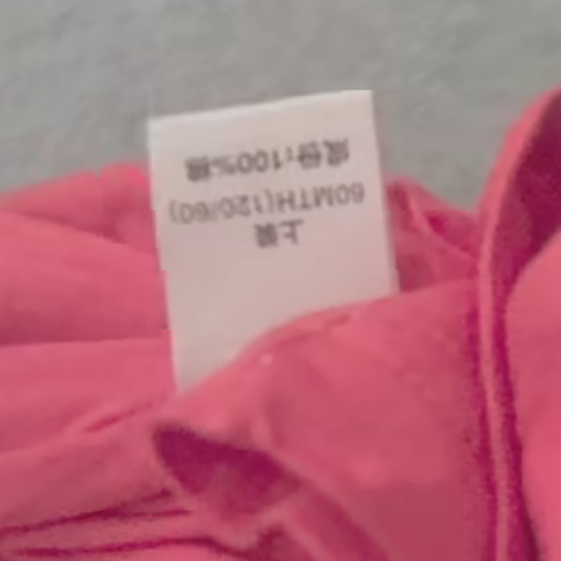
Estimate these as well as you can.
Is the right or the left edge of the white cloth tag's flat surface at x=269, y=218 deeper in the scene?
left
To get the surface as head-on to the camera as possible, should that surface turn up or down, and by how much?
turn it 3° down
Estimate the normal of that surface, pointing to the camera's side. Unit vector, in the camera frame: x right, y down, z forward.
x=-0.21, y=0.01, z=-0.98
